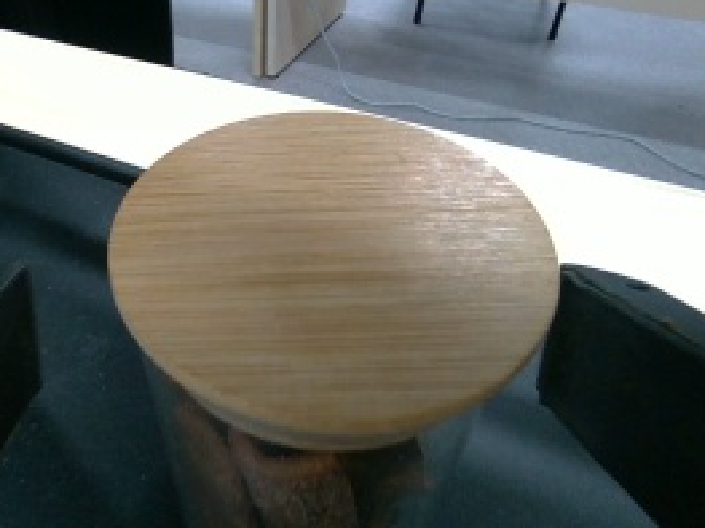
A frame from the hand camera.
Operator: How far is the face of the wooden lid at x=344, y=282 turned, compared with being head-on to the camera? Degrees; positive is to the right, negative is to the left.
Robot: 8
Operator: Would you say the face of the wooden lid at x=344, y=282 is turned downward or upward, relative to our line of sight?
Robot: Upward
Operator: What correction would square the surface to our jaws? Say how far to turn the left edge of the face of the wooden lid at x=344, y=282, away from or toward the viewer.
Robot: Turn it toward the viewer by 2°
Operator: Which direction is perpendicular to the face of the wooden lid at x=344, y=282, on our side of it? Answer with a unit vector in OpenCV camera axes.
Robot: [0.11, -0.68, -0.72]
